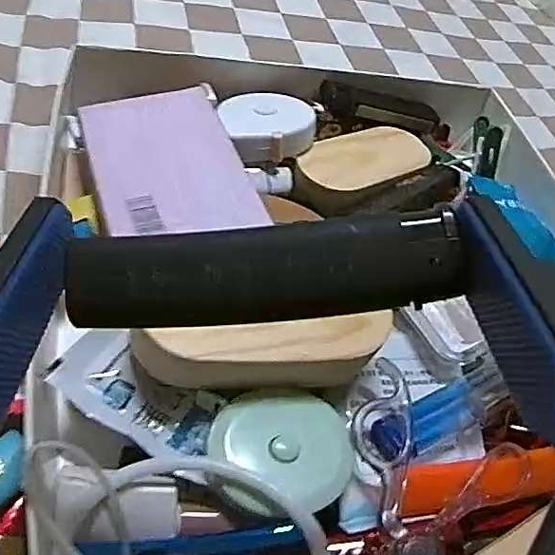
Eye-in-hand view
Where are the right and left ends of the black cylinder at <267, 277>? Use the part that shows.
<468, 249> and <64, 287>
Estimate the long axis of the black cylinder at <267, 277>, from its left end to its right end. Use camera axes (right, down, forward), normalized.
x=0.99, y=-0.10, z=-0.04
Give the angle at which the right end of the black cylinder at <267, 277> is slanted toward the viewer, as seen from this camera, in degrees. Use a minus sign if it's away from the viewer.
4
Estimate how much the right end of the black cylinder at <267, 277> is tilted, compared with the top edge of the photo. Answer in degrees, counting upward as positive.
5
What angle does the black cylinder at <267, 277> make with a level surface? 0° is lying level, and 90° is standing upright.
21 degrees
